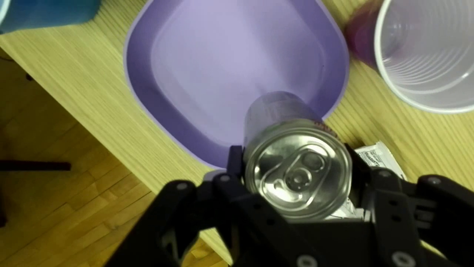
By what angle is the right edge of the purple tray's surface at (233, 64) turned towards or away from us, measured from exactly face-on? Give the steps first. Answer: Normal (right, down, forward): (-0.09, 0.34, -0.94)
Result: 6 degrees towards us.
